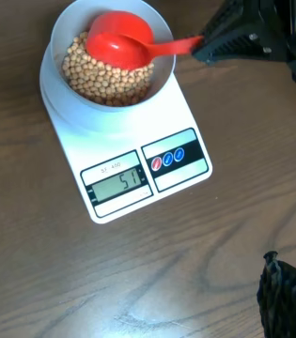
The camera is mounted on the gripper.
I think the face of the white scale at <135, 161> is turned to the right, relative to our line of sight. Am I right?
Yes

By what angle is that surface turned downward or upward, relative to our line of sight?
4° upward

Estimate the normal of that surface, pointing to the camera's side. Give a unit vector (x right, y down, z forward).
[0.28, -0.04, -0.96]

